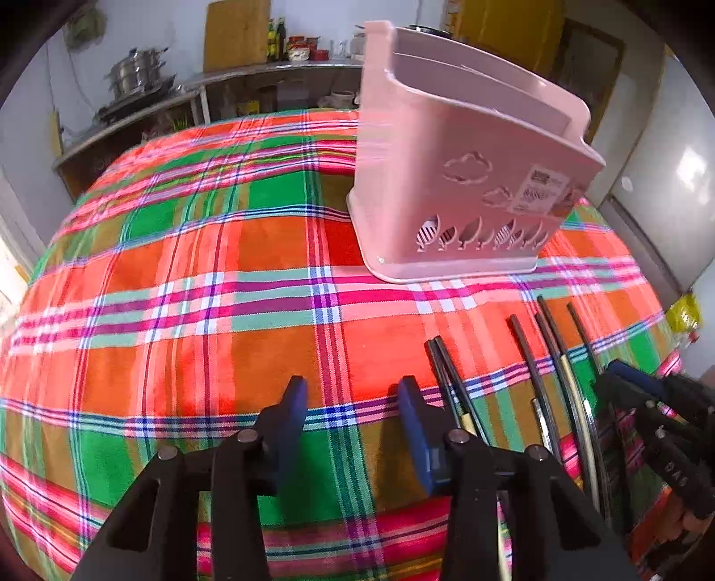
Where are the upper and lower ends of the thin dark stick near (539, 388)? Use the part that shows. (510, 315) and (560, 464)
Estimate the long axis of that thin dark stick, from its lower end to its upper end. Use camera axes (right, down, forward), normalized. [-0.20, -0.81, 0.55]
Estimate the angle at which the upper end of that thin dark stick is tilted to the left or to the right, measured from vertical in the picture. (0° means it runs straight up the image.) 18 deg to the left
